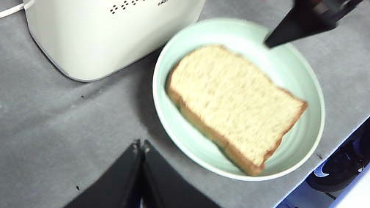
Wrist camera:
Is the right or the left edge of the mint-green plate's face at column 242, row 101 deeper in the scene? right
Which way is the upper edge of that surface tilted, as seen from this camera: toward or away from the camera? away
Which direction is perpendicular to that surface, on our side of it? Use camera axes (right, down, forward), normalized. (0.17, -0.39, -0.91)
